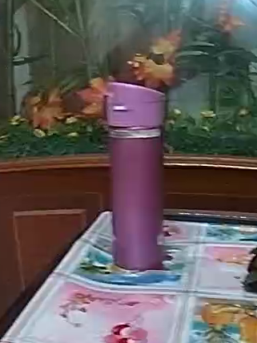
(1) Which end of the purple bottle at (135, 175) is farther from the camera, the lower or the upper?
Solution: lower
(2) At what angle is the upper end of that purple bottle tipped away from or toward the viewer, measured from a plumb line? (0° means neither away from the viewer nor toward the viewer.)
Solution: 1° toward
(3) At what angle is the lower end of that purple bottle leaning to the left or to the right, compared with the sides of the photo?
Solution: 2° right
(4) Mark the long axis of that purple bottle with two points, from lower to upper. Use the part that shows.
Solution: (139, 270) and (132, 80)
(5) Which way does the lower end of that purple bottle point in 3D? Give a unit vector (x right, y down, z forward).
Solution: (0.05, 0.98, 0.21)
